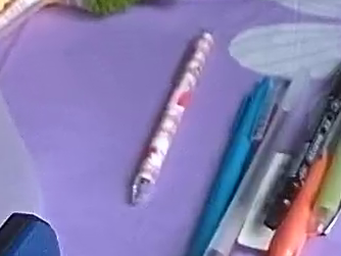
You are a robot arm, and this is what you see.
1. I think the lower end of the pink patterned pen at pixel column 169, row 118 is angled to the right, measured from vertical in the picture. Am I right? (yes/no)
no
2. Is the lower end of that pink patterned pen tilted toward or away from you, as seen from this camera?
toward
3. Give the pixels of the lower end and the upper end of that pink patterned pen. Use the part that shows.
column 133, row 204 and column 208, row 32
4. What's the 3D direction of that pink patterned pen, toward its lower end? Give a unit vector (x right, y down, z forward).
[-0.32, 0.73, -0.61]
